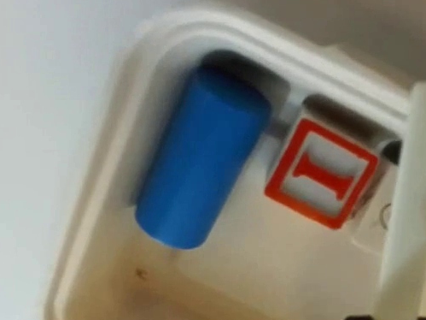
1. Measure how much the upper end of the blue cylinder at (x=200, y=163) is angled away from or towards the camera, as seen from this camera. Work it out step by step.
Ends: upper (x=238, y=78); lower (x=164, y=243)
Axis, lower to upper (right, down, forward): (0.40, -0.83, -0.39)
Result: 24° towards
